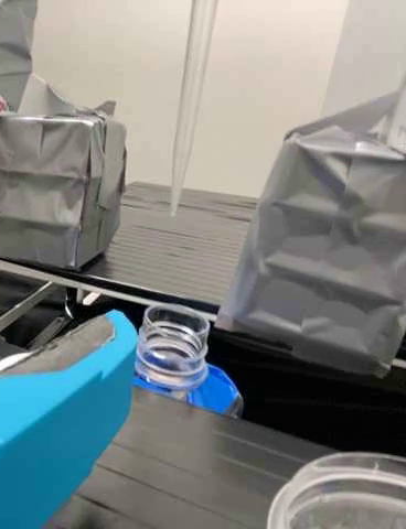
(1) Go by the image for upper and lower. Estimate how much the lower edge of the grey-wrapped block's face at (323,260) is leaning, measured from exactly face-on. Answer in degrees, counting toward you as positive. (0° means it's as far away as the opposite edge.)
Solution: -16
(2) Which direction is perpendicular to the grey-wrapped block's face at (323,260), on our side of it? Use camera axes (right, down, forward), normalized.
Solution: [-0.17, 0.29, -0.94]
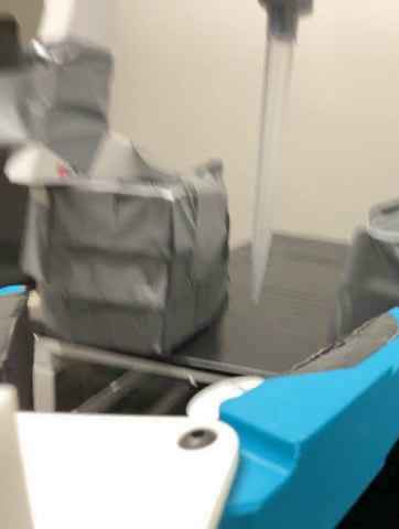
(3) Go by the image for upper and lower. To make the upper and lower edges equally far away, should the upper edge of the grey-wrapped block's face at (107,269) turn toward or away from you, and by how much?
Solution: Turn it 11 deg away from me.
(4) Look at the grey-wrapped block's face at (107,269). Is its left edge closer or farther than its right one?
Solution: Farther.
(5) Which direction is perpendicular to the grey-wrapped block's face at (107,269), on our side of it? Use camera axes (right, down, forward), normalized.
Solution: [-0.44, 0.15, -0.88]
